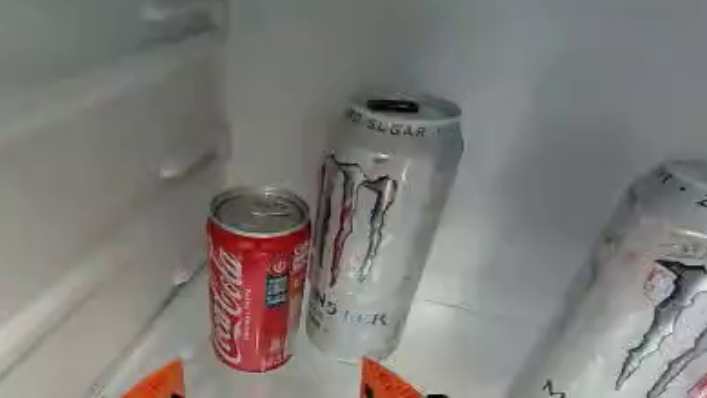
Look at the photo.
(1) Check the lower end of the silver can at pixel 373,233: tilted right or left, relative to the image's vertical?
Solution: left
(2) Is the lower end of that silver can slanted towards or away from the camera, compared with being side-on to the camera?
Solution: away
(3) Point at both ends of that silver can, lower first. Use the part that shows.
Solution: 342,358 and 407,93
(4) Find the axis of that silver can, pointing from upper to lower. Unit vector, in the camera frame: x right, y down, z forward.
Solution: x=-0.16, y=0.90, z=0.39
